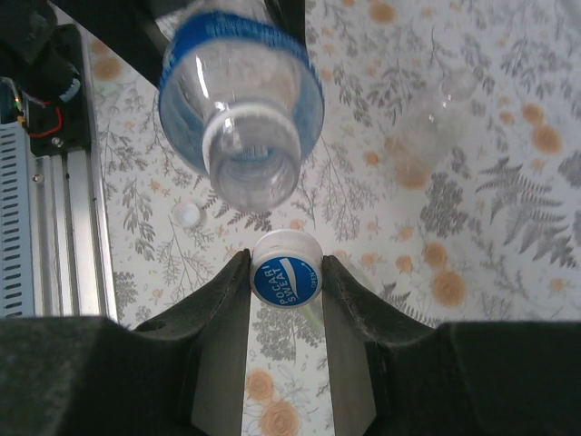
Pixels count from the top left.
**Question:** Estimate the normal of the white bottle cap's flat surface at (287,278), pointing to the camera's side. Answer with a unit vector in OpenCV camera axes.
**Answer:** x=-0.01, y=0.48, z=-0.88

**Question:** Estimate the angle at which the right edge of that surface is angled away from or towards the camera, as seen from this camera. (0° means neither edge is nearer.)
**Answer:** towards the camera by 1°

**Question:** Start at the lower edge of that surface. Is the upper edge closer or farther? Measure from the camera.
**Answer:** closer

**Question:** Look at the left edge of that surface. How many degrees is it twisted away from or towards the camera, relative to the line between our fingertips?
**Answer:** 0°

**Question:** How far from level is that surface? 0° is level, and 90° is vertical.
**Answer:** 46°

